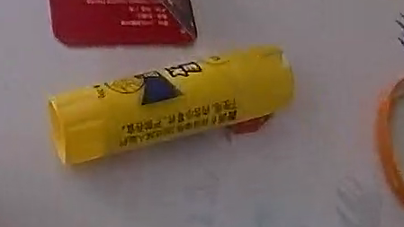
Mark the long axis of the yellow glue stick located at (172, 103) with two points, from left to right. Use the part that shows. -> (49, 136) and (292, 70)
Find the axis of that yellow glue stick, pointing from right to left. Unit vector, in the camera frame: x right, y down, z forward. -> (-0.89, 0.24, -0.39)
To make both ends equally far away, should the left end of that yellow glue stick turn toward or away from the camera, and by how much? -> turn it away from the camera by 21 degrees
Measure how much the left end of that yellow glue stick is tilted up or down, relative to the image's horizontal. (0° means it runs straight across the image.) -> down by 15 degrees
